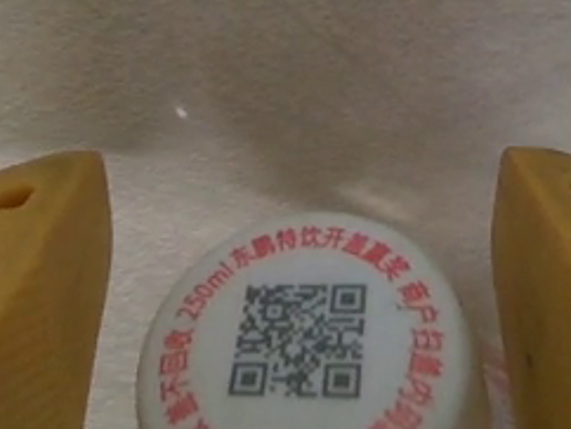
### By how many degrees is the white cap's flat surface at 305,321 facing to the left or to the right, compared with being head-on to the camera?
left by 12°

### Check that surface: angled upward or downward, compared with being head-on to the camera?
up

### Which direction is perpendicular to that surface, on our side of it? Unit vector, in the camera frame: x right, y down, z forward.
x=-0.18, y=-0.66, z=-0.73

